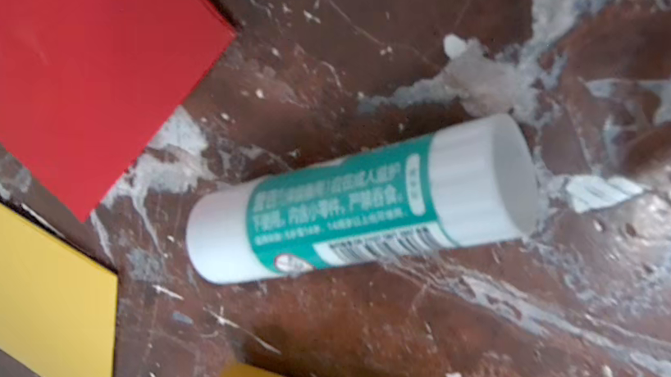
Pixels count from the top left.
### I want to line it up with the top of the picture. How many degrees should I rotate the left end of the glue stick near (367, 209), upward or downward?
turn it up by 13 deg

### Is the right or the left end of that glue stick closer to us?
right

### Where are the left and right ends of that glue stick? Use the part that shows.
(187, 249) and (534, 171)

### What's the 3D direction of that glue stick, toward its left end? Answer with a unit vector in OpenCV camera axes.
x=-0.79, y=0.18, z=0.59

